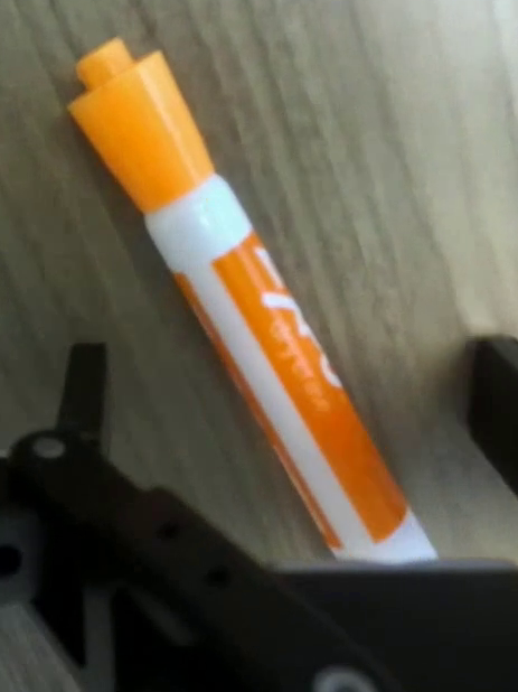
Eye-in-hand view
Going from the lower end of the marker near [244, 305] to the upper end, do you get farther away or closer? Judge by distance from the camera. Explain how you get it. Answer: Ends: upper [98, 46]; lower [397, 576]
Axis, lower to upper (right, down, forward): [-0.46, -0.83, -0.32]
Result: closer
